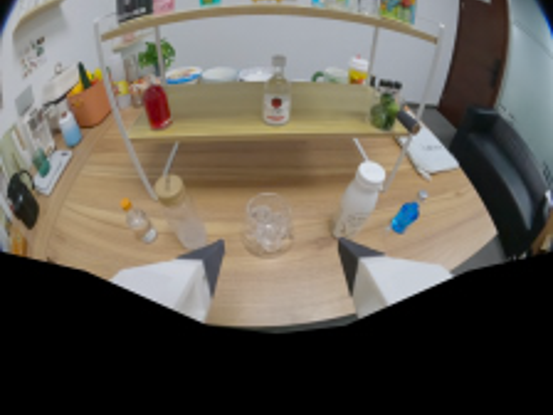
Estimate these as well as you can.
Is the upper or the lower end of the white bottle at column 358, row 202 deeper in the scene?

The lower end.

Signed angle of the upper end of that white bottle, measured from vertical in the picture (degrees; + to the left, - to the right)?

-25

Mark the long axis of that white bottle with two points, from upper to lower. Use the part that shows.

column 375, row 164 and column 340, row 238

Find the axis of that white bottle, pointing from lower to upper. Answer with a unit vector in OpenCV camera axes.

(0.09, -0.66, -0.75)

